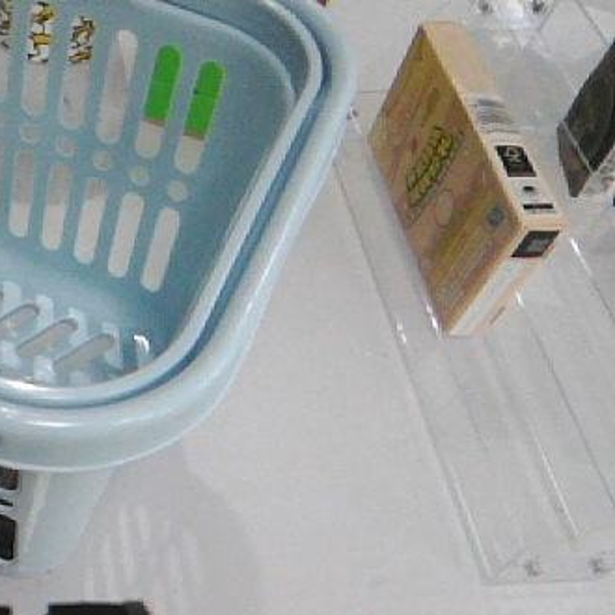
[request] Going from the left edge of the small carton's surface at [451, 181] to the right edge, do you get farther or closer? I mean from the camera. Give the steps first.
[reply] Normal (right, down, forward): x=-0.92, y=0.00, z=-0.39
Result: closer
